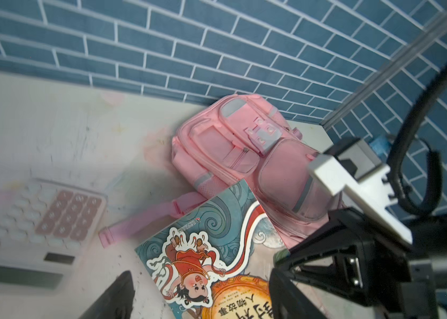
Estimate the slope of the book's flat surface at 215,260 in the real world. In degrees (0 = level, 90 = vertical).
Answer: 36 deg.
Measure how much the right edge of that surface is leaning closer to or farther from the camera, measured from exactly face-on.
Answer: Farther from the camera by 1 deg.
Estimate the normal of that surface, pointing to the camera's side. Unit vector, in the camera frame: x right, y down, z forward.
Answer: x=0.07, y=-0.16, z=-0.99
